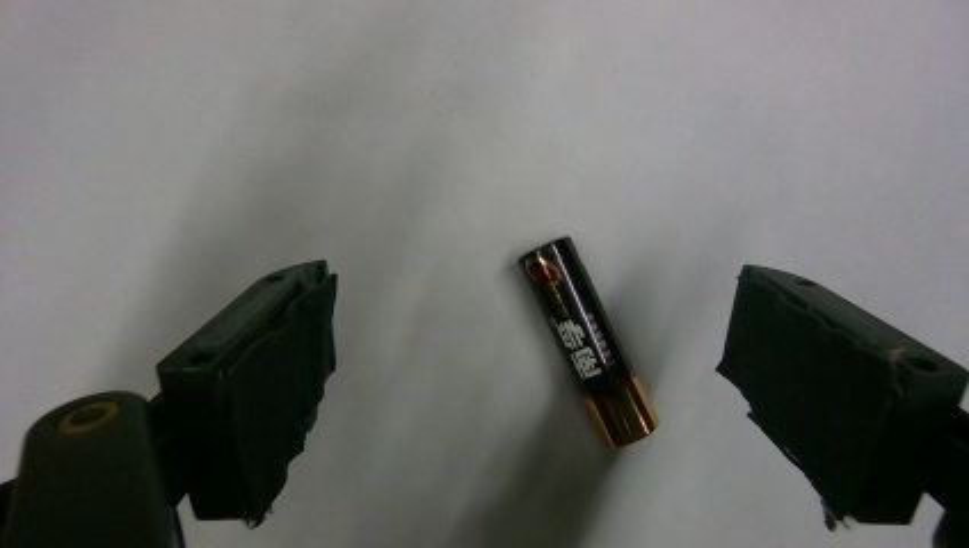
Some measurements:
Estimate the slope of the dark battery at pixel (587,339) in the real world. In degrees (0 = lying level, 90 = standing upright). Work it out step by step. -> Ends: lower (635,441); upper (543,245)
Axis, upper to lower (right, down, forward): x=0.42, y=0.91, z=-0.06
Up: x=-0.02, y=-0.06, z=-1.00
Result: 0 deg
